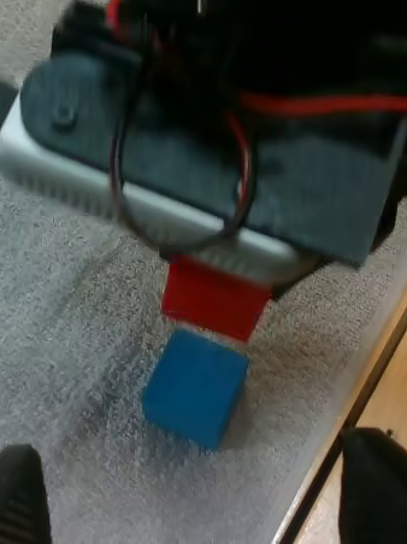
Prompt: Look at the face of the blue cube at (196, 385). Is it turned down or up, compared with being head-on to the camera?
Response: Up.

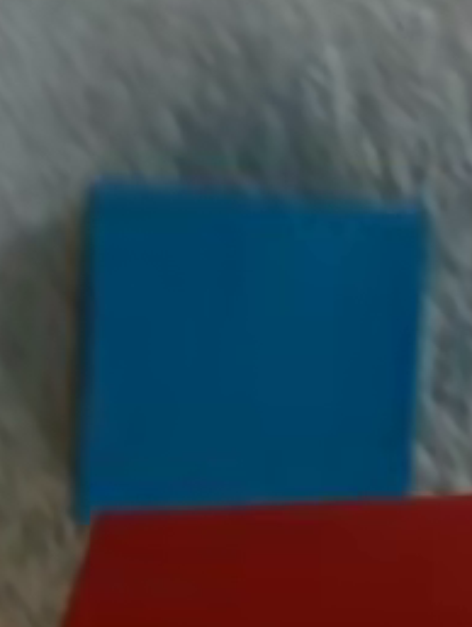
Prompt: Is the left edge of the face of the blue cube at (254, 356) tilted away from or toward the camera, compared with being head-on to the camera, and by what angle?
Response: 8° toward.

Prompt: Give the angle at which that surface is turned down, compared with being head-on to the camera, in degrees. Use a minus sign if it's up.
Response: 3

